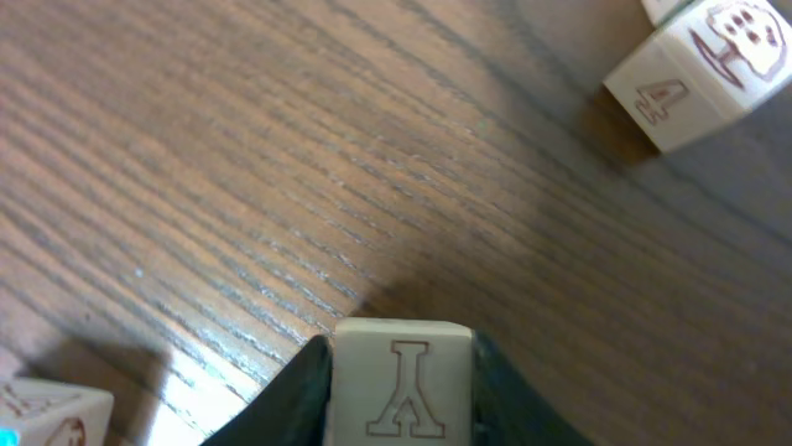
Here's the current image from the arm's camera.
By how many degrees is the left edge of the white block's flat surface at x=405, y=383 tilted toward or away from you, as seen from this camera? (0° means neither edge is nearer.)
toward by 4 degrees
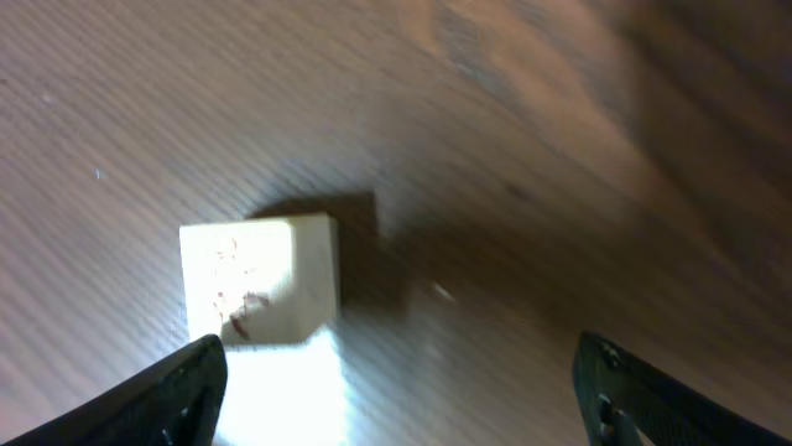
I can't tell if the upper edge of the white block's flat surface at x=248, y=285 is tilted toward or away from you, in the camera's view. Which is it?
toward
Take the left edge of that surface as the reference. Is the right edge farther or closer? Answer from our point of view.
closer
